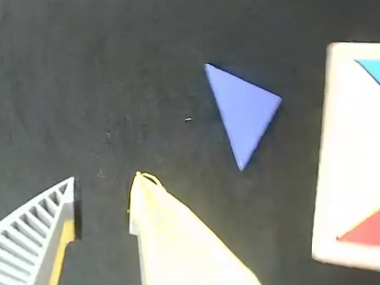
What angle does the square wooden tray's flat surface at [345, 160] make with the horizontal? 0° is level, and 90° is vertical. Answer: 6°
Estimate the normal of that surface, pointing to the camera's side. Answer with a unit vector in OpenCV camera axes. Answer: (-0.08, -0.02, -1.00)
